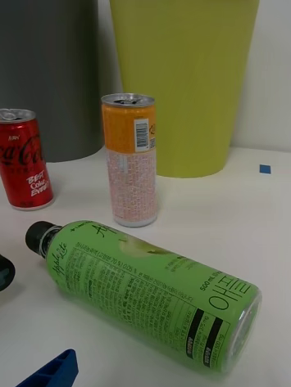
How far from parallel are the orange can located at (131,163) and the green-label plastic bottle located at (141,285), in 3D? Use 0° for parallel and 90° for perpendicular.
89°
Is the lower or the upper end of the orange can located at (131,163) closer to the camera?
upper
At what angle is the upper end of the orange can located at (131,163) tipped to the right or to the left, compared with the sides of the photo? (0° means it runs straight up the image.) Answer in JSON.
{"direction": "left", "degrees": 5}
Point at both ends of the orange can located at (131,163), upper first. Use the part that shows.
(125,93) and (137,226)
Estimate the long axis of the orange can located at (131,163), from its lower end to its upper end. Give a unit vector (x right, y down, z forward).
[-0.05, -0.89, -0.46]
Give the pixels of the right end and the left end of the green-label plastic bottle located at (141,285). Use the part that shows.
(247,336) and (28,230)
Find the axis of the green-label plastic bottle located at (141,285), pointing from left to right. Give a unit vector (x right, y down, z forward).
[0.79, 0.26, -0.55]
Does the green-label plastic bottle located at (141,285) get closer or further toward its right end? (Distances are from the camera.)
closer
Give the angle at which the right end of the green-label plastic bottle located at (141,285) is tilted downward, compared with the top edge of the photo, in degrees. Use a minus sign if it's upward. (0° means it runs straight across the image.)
26
